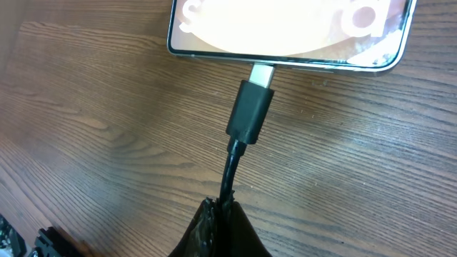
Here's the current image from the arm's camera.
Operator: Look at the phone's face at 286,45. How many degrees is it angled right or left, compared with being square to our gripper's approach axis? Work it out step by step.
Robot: Normal (right, down, forward): [-0.44, 0.05, -0.90]
Fingers: [0.00, -0.42, 0.91]
Result: 28 deg left
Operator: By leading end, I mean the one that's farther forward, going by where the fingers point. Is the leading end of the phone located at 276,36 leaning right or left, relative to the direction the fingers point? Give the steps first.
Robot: Ends: left 166,33; right 406,41
Axis, right to left (right, down, forward): [-0.88, -0.20, 0.42]
Fingers: [0.00, -0.42, 0.91]
Result: left
